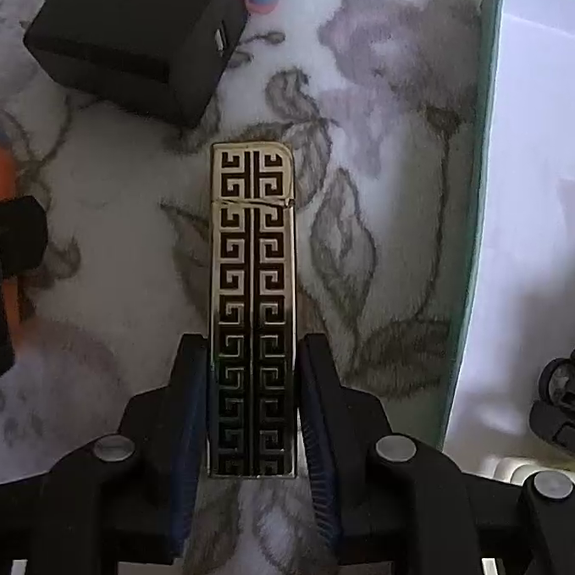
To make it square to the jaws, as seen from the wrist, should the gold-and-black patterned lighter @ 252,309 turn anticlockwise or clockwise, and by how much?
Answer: turn it clockwise by 1°
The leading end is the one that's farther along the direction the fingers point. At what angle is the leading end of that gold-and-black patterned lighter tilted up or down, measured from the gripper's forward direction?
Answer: up by 61°
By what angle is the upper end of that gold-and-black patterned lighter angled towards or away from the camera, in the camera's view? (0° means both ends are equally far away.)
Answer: away from the camera by 4°
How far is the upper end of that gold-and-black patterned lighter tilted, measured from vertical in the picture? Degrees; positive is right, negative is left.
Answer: -1
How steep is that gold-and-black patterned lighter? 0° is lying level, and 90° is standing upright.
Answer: 2°
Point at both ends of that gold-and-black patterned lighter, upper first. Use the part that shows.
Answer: 249,141 and 255,476
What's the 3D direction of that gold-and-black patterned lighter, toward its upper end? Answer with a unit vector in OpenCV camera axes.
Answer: (-0.03, -0.99, 0.10)
